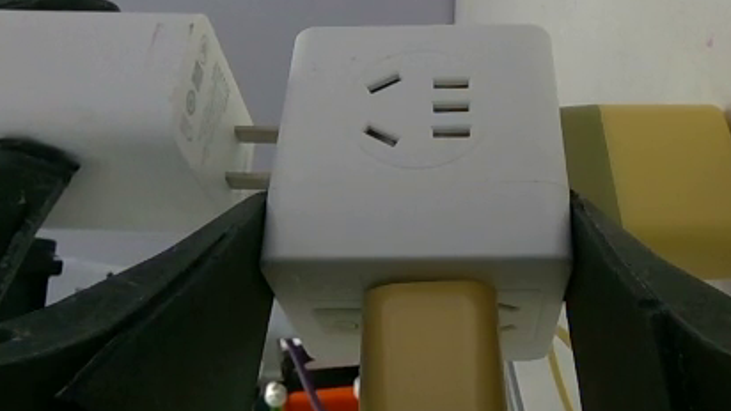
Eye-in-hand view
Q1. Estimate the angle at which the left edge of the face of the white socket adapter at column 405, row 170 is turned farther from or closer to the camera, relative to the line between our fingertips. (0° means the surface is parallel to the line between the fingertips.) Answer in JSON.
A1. {"direction": "closer", "degrees": 2}

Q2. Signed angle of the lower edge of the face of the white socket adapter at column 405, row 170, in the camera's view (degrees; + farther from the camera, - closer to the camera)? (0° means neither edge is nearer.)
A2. -32

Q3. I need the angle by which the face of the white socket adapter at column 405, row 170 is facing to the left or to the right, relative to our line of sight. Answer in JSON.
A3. {"direction": "left", "degrees": 2}

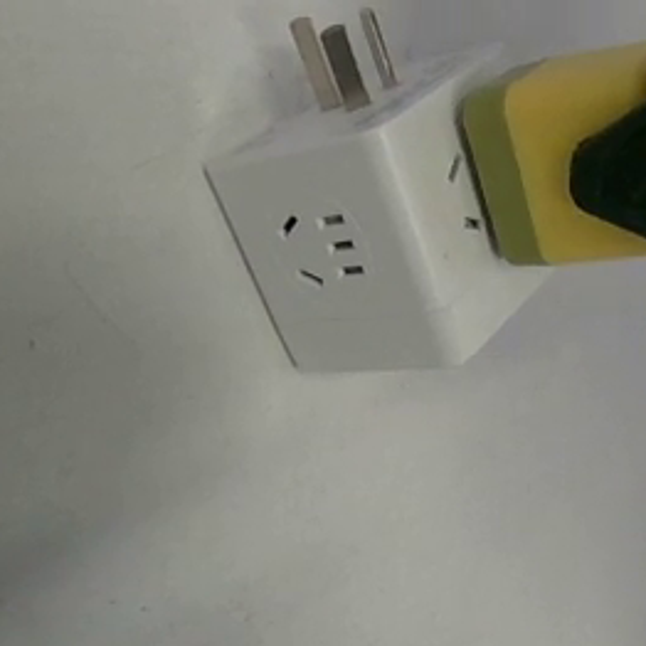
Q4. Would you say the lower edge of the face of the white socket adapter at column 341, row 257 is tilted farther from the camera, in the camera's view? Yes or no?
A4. yes

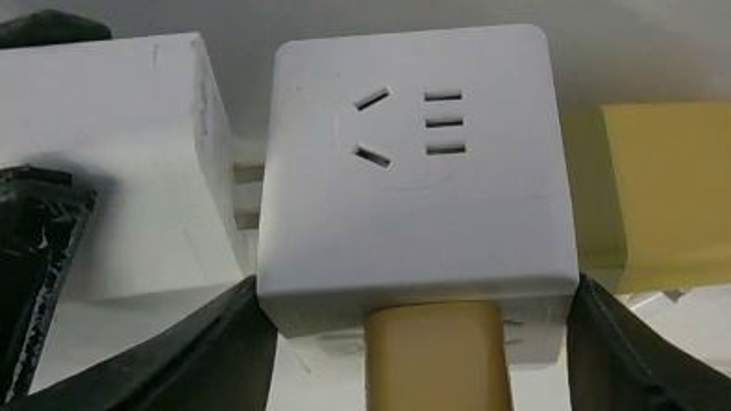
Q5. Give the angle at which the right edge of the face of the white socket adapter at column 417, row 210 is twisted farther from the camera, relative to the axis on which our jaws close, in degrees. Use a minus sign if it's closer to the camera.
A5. -2

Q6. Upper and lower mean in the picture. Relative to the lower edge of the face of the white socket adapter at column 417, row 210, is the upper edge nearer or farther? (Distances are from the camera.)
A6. farther

